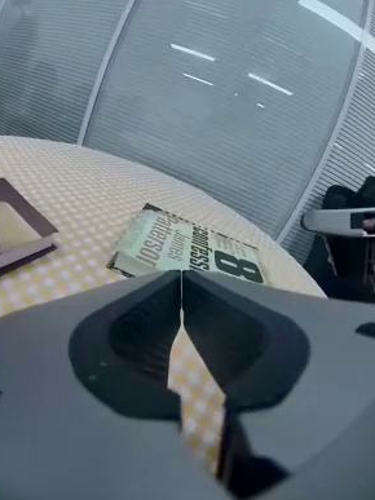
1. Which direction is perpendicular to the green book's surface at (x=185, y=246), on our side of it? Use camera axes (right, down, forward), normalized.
x=0.39, y=-0.74, z=-0.54
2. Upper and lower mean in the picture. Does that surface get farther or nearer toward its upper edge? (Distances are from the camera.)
farther
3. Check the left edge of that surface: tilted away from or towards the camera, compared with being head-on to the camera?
towards
